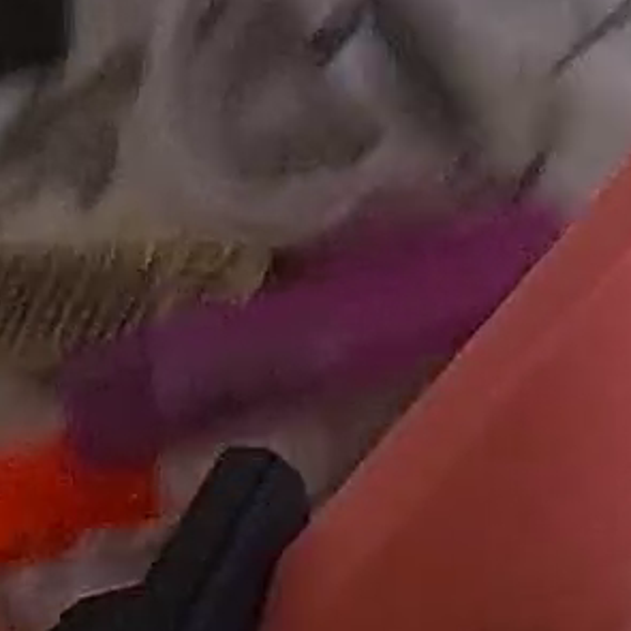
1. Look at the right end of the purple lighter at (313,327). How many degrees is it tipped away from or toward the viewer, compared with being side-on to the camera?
toward the viewer by 4 degrees
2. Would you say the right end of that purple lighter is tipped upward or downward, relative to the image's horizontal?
upward
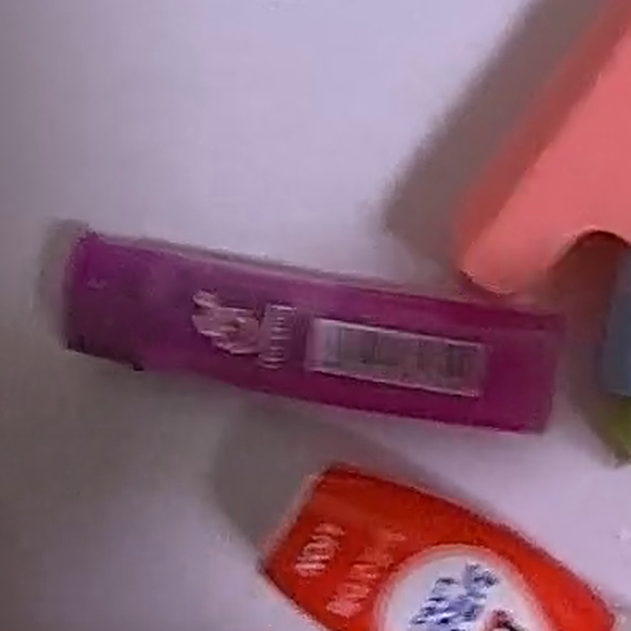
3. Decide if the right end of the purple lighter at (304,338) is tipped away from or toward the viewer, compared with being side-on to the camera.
toward the viewer
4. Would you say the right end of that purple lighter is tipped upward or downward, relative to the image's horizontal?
downward
